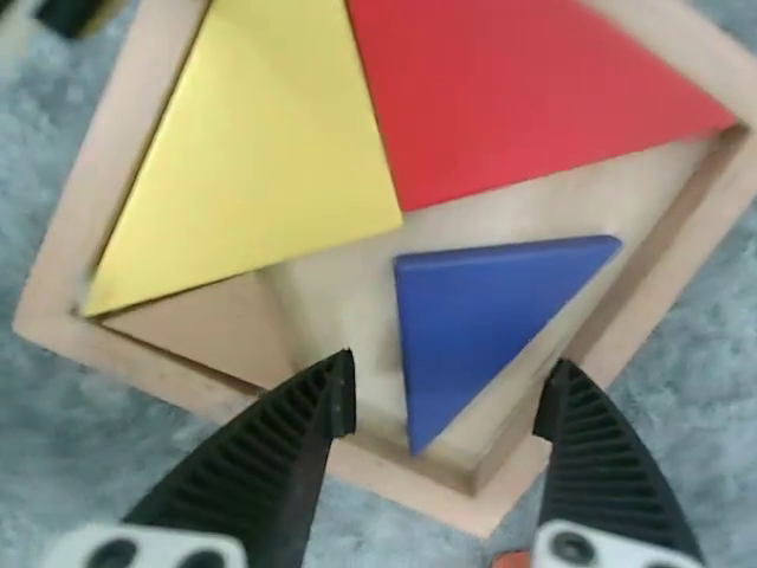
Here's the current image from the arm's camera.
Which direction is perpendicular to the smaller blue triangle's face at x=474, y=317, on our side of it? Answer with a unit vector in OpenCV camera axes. x=0.07, y=0.39, z=-0.92
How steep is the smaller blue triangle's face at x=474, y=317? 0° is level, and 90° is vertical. 6 degrees.
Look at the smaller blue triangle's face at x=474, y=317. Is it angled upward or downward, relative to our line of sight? Down.
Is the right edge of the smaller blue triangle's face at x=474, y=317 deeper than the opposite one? Yes.
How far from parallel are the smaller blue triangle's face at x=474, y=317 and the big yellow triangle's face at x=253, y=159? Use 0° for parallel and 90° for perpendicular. 8 degrees.
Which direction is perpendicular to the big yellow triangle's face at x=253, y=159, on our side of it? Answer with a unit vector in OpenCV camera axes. x=-0.02, y=0.30, z=-0.95
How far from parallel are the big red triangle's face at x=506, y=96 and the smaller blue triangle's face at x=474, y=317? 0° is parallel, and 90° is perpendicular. 5 degrees.
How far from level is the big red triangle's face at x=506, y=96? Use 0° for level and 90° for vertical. 2 degrees.
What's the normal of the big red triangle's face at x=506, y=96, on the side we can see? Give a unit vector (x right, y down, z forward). x=0.05, y=0.32, z=-0.95
